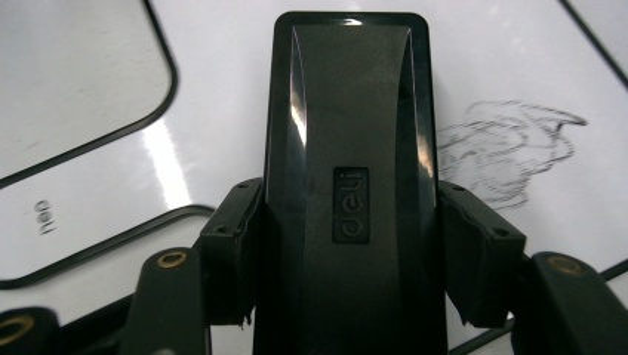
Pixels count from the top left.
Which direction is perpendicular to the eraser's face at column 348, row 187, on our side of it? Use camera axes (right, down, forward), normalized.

x=-0.04, y=-0.25, z=-0.97

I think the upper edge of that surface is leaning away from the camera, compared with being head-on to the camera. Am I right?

Yes

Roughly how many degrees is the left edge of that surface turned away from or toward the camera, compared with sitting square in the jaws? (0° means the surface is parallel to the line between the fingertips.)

3 degrees away from the camera

